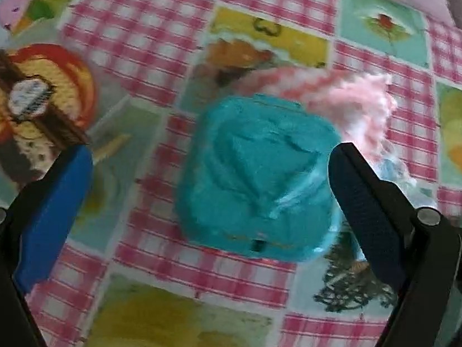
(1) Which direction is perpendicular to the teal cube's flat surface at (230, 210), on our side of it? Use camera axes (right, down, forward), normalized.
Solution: x=0.14, y=-0.22, z=-0.97
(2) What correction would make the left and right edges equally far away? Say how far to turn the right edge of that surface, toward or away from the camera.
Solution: turn it toward the camera by 8 degrees
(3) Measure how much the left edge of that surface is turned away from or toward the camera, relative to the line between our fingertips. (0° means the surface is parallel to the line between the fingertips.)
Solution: toward by 4 degrees
